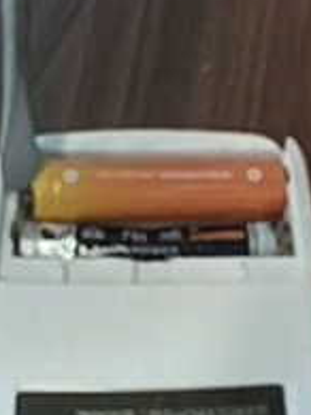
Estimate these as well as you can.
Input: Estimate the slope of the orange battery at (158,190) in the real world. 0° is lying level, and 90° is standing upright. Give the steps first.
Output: Ends: right (286,187); left (30,192)
Axis, left to right (right, down, forward): [1.00, -0.02, 0.01]
Up: [-0.63, -0.37, -0.69]
Result: 39 deg.
